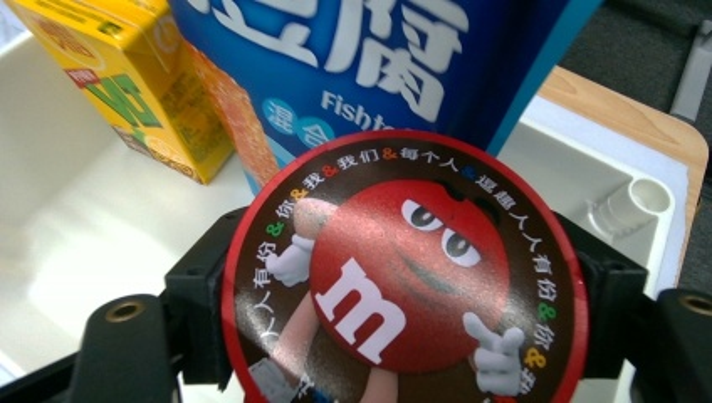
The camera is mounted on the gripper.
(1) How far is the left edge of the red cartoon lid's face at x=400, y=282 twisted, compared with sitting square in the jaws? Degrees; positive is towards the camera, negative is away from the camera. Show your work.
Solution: Normal (right, down, forward): (-0.02, -0.38, -0.92)
Line between the fingertips: (1.00, 0.01, 0.01)
Result: -2
